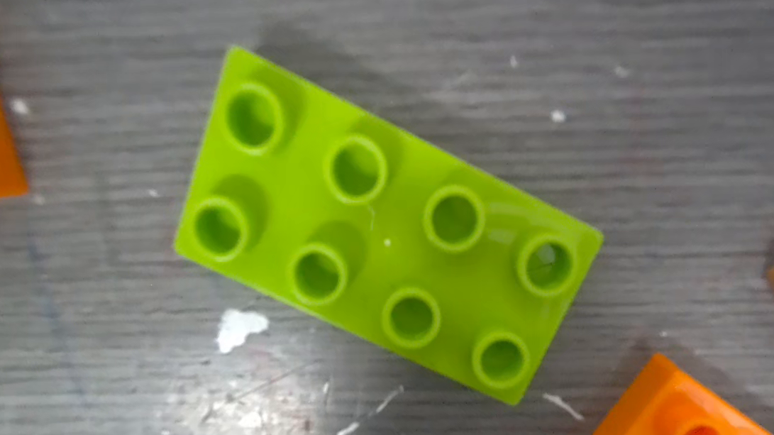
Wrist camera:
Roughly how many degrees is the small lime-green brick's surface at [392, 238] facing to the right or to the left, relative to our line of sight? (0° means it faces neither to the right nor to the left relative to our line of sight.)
Left by 8 deg.

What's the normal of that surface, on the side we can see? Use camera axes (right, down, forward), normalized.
x=-0.15, y=0.08, z=-0.99

